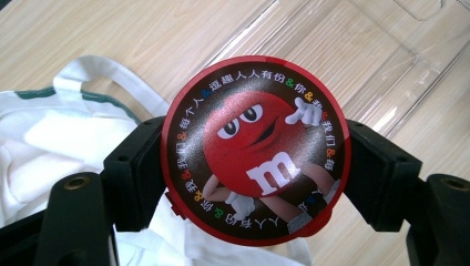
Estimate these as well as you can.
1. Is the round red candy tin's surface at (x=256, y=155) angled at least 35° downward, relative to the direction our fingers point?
no
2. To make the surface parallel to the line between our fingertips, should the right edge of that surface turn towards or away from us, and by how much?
0°
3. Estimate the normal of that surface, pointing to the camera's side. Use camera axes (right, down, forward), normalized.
(0.00, -0.02, -1.00)
